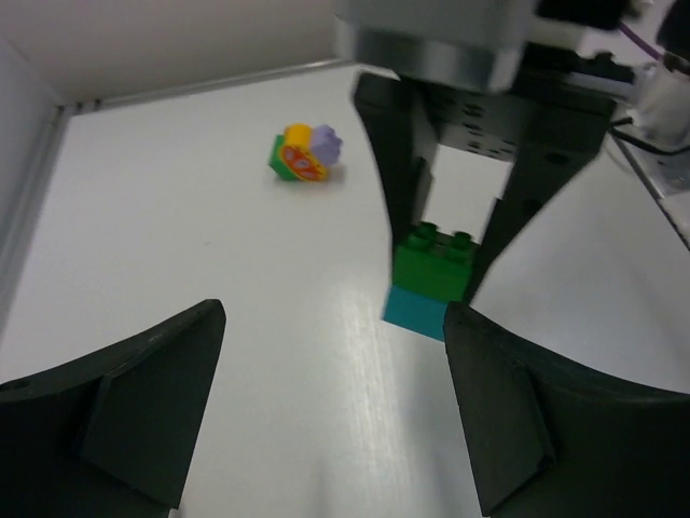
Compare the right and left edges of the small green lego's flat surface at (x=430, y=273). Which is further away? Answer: the left edge
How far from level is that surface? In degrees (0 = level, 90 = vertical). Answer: 53°
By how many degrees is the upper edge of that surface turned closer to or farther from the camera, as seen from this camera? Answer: 22° closer to the camera
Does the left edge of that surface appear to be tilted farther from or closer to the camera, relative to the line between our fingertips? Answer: farther from the camera
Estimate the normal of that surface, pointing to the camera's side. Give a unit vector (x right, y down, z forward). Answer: (-0.33, 0.34, -0.88)
